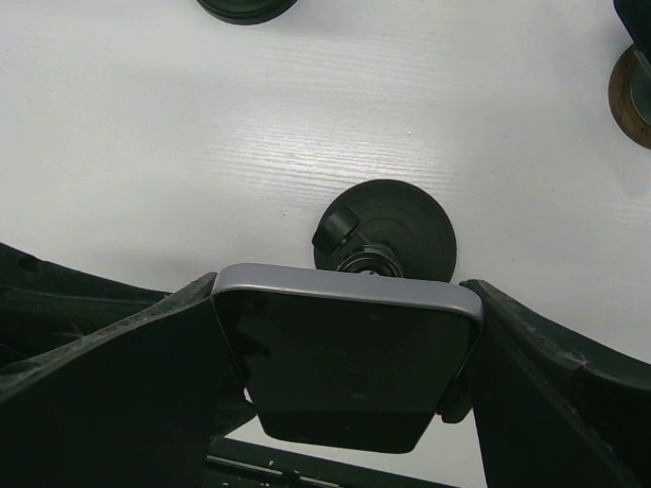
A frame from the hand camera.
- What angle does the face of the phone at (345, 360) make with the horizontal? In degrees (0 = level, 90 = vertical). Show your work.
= Normal (right, down, forward): [-0.12, 0.71, -0.70]
Up: [-0.17, 0.04, -0.98]
Result: 43 degrees
